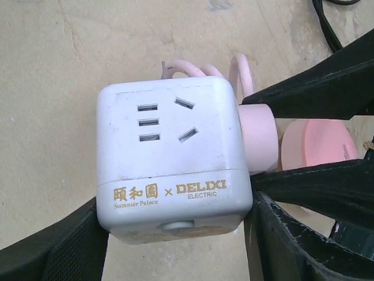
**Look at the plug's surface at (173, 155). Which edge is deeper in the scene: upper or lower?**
Upper

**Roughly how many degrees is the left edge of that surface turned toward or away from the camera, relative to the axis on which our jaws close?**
2° toward

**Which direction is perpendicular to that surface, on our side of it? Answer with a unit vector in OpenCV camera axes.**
[0.02, -0.42, -0.91]

